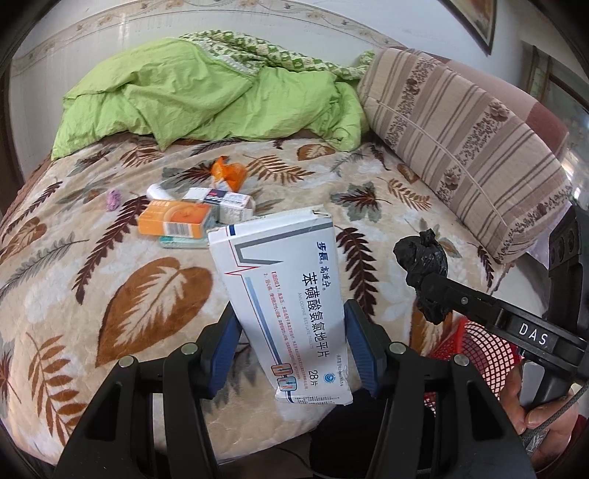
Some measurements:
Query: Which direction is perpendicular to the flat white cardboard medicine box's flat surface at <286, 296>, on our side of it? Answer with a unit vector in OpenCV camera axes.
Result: (0.09, 0.35, -0.93)
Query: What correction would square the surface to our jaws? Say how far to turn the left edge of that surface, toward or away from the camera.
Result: turn it 5° away from the camera
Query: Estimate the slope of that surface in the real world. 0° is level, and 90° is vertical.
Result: 67°
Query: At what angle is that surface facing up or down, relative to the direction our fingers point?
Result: 7° down
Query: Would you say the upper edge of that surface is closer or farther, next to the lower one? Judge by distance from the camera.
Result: closer
